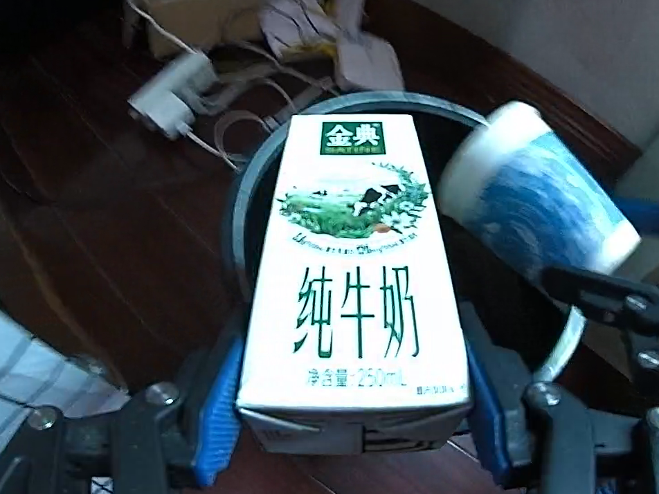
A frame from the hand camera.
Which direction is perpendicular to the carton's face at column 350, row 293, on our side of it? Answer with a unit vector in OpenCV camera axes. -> (-0.04, -0.69, -0.72)
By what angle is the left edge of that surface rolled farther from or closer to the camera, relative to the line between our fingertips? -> Farther by 1 deg.
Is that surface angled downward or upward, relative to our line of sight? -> Up.
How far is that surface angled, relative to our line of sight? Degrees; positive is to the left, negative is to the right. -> 0
